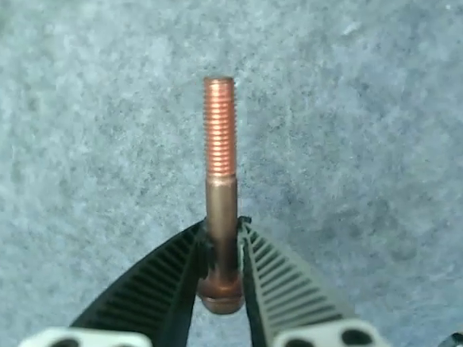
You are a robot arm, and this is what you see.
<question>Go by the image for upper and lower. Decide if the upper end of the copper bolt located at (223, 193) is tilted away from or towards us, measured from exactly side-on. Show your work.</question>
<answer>Ends: upper (220, 77); lower (225, 314)
Axis, lower to upper (right, down, forward): [-0.01, -0.93, -0.36]
Result: Towards.</answer>
